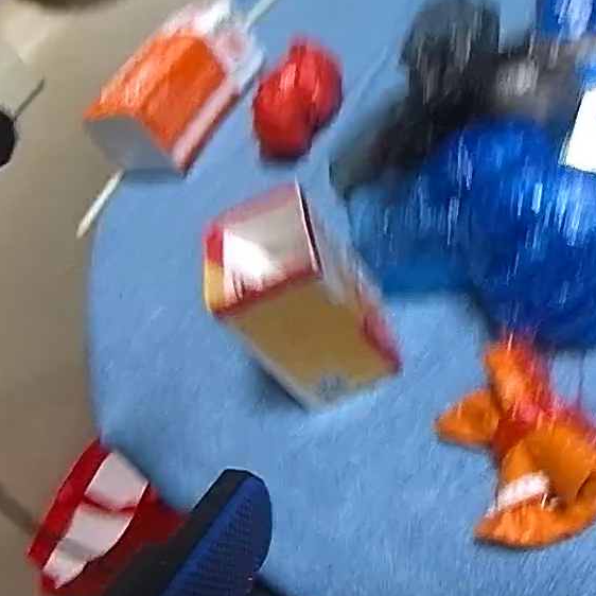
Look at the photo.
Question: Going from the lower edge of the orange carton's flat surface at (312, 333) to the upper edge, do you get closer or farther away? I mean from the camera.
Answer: closer

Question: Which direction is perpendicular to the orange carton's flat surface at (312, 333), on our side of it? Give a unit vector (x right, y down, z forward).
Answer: [0.03, 0.65, -0.76]

